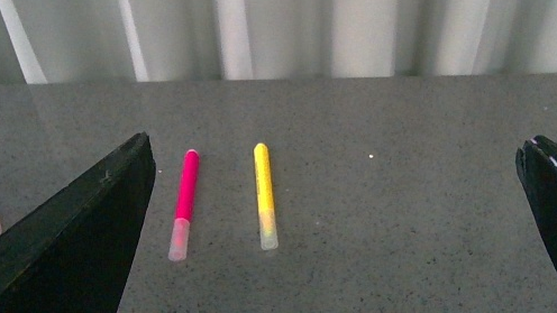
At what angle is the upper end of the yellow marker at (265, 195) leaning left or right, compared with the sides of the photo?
5 deg left

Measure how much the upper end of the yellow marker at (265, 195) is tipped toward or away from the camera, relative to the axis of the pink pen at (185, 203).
1 deg away from the camera

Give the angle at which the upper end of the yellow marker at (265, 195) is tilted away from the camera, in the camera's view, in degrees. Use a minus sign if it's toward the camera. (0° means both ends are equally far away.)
40

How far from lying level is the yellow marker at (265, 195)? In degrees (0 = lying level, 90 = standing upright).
3 deg

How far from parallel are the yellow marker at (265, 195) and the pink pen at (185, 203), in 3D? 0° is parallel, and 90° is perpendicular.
4 deg

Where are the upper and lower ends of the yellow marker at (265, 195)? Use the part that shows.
(260, 144) and (270, 249)

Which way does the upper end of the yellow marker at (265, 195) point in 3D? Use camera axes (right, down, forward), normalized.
x=-0.10, y=-0.71, z=0.70

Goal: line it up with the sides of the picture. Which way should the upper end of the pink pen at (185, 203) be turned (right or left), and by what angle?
turn it 9 deg left

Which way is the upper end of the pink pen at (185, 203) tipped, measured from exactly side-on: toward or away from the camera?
away from the camera

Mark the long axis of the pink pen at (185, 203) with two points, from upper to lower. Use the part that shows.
(193, 149) and (175, 261)

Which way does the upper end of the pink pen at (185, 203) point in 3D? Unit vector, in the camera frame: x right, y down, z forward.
x=-0.04, y=-0.73, z=0.69

